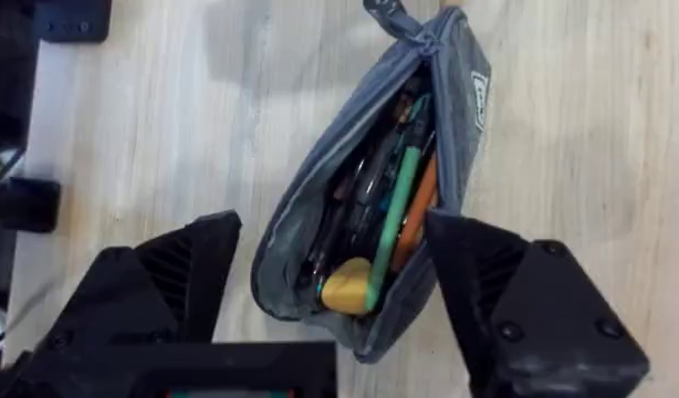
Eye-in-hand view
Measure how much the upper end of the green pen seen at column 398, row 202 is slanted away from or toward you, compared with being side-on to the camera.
4 degrees toward

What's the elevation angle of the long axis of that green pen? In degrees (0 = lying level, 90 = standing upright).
5 degrees

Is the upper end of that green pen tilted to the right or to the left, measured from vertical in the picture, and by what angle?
16 degrees right

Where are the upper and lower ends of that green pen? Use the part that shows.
column 429, row 94 and column 367, row 310

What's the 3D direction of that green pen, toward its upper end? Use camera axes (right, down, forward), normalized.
[0.26, -0.96, -0.09]

